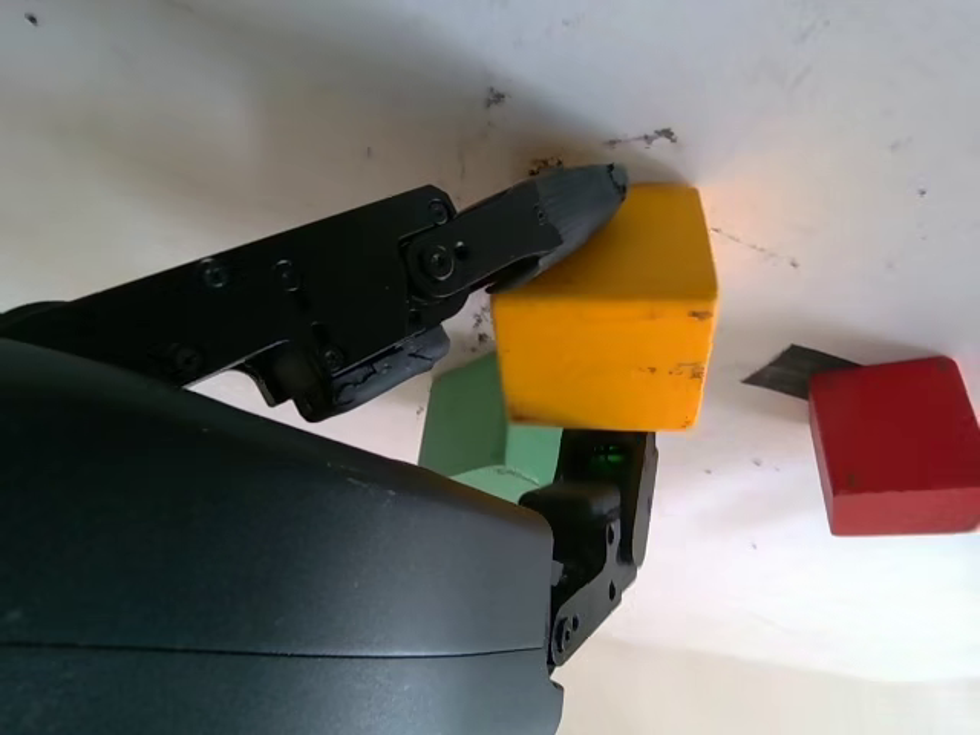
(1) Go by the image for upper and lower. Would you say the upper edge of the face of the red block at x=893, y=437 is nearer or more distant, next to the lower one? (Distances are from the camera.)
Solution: More distant
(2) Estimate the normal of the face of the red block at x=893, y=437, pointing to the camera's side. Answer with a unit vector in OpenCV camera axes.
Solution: x=-0.42, y=-0.54, z=-0.73
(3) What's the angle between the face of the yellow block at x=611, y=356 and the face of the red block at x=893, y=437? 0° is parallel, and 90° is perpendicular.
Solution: 78 degrees
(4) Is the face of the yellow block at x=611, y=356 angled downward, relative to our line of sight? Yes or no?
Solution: Yes
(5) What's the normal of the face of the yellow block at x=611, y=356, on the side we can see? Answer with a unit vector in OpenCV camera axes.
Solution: x=-0.13, y=0.68, z=-0.72
